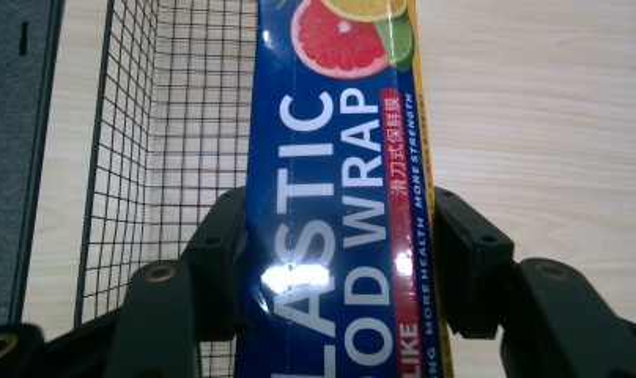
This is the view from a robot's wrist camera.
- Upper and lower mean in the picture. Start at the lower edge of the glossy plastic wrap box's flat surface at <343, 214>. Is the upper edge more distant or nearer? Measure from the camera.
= More distant.
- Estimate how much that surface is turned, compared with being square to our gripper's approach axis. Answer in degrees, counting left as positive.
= 6
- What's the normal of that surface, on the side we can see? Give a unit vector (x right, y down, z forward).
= (-0.04, -0.27, -0.96)
